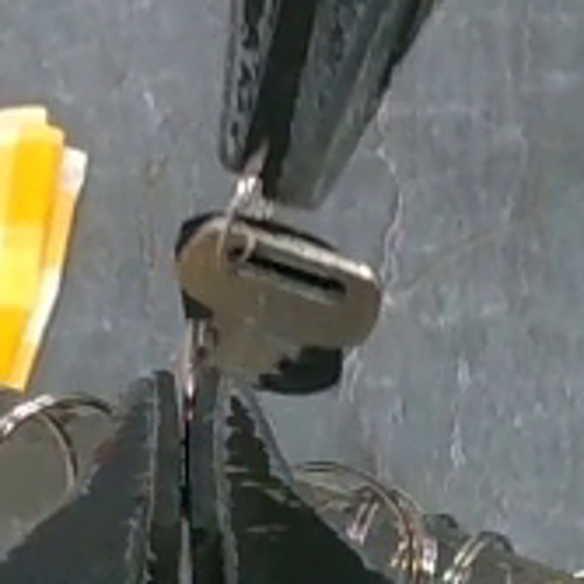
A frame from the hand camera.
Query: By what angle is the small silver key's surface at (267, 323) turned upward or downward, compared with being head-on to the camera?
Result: Downward by 29 deg
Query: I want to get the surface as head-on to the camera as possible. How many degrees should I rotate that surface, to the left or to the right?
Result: Turn it to the left by 8 deg
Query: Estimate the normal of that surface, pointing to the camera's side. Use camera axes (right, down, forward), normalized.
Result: [0.13, 0.46, -0.88]
